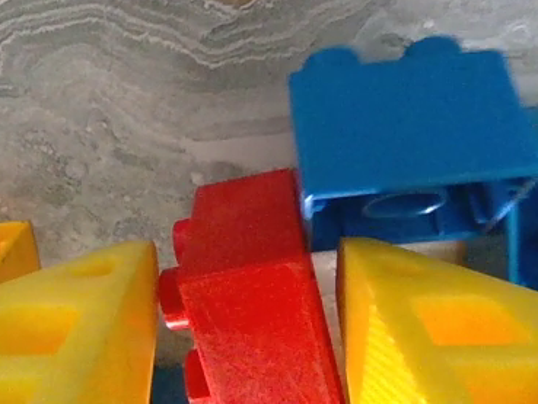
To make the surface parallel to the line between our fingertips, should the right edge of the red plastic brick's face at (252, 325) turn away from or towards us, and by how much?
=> turn it away from us by 5 degrees
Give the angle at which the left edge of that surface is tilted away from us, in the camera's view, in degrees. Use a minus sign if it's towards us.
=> 6
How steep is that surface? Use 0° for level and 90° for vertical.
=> 6 degrees
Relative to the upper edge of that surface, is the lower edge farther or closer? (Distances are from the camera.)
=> farther
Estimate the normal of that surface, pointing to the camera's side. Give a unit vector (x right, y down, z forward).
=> x=-0.05, y=0.50, z=-0.86
